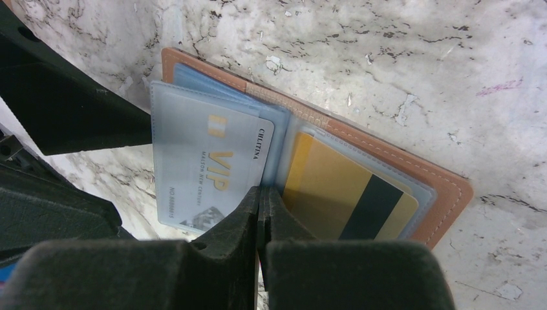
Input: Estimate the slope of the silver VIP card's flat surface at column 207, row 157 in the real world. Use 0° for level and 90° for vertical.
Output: 21 degrees
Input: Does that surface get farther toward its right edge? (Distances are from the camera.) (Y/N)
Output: N
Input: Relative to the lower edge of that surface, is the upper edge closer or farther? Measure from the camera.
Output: closer
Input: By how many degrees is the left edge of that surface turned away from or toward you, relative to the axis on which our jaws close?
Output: 13 degrees away
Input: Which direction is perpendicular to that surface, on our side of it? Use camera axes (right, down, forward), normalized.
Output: (-0.22, 0.48, -0.85)
